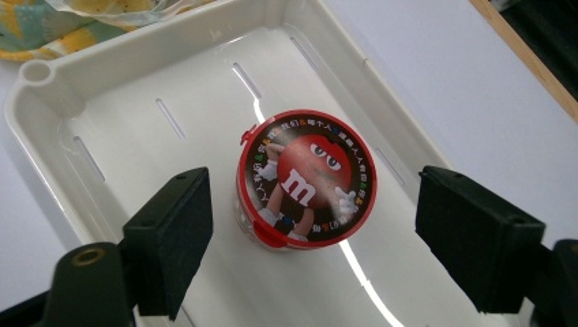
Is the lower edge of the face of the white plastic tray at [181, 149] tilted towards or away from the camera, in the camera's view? towards
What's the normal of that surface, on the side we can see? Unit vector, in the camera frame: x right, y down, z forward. (0.23, -0.28, -0.93)
